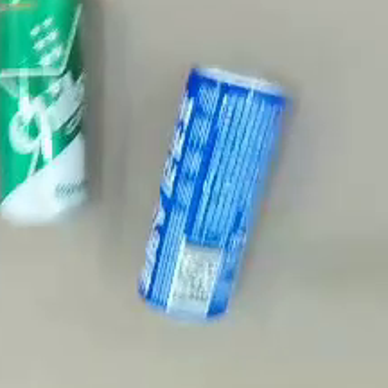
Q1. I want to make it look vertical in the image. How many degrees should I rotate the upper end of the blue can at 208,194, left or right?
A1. turn it 14° left

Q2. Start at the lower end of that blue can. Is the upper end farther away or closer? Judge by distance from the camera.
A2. closer

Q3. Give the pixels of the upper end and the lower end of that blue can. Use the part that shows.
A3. 239,74 and 178,315

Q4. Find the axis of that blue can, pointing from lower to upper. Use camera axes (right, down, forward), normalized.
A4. [0.23, -0.94, -0.24]

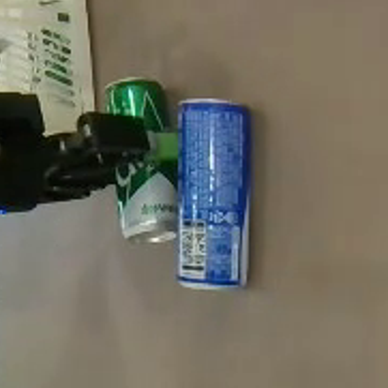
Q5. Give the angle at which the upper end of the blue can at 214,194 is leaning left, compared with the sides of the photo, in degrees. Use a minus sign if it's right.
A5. 1

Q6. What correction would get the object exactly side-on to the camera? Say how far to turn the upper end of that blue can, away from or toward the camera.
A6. turn it 2° toward the camera

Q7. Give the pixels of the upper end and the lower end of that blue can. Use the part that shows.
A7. 211,99 and 213,288

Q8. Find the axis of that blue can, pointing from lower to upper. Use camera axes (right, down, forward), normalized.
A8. [0.01, -1.00, 0.03]

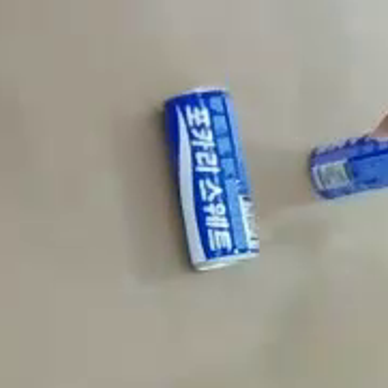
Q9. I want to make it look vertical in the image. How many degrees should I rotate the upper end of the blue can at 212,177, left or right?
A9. turn it 9° right

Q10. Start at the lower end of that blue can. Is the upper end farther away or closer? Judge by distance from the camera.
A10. farther away

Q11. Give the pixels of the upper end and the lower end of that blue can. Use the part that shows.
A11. 197,90 and 227,265

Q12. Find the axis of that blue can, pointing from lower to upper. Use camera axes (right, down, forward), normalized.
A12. [-0.15, -0.97, 0.16]

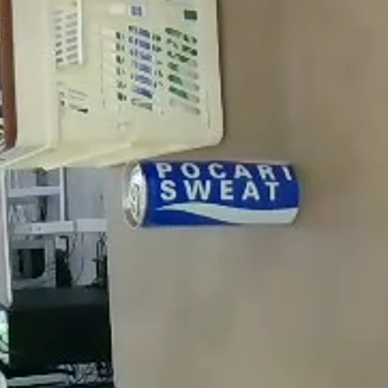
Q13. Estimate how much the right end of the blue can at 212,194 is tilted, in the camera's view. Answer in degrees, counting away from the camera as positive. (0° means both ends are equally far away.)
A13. 25

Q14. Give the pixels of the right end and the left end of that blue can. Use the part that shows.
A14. 299,197 and 125,193

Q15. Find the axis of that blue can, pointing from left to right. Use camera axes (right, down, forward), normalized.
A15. [0.92, 0.01, 0.40]

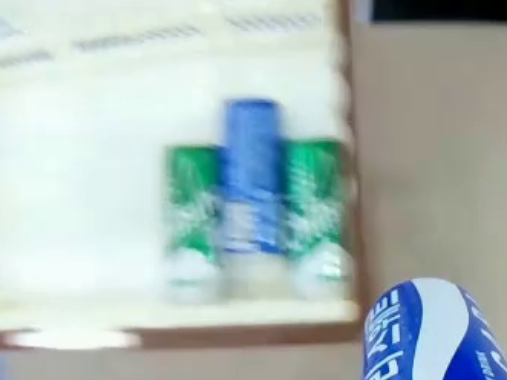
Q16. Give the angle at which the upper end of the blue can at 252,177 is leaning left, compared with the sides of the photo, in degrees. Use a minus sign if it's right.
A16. 0

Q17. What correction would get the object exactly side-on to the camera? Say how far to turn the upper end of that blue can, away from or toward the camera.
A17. turn it 7° toward the camera

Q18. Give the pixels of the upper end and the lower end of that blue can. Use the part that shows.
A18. 252,100 and 253,254

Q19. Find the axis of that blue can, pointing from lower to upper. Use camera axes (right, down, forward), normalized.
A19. [-0.01, -1.00, 0.09]

